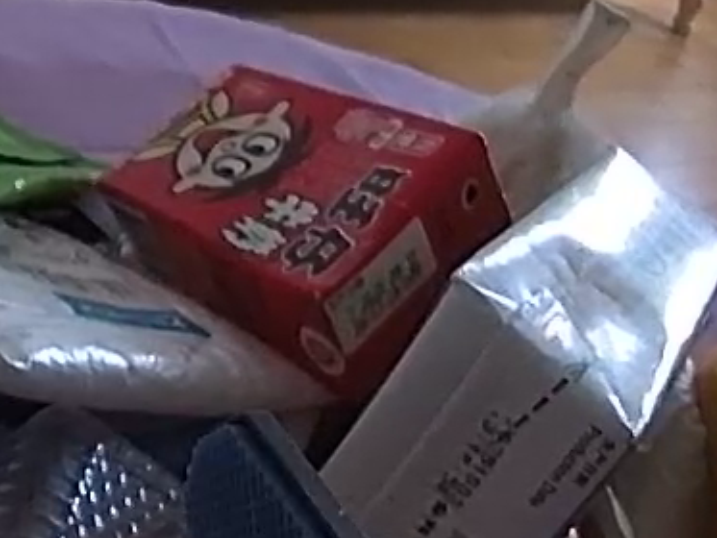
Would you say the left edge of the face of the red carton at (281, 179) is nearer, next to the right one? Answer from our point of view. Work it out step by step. Normal (right, down, forward): x=-0.21, y=-0.74, z=-0.64
Result: no
